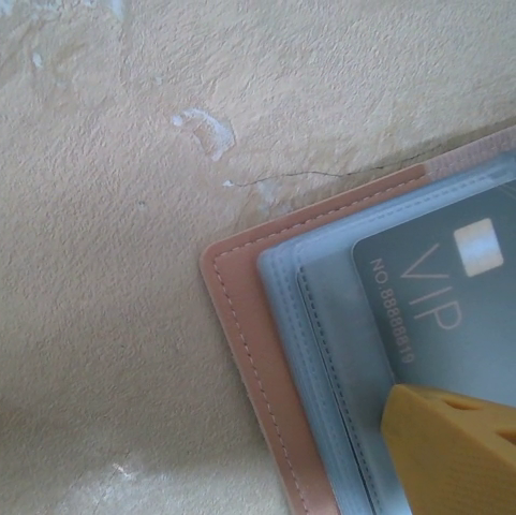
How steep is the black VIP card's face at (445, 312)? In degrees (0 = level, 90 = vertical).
3°
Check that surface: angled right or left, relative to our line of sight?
Right
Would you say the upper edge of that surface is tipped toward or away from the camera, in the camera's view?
Toward the camera
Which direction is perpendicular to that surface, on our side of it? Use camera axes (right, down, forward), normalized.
[0.28, 0.13, -0.95]
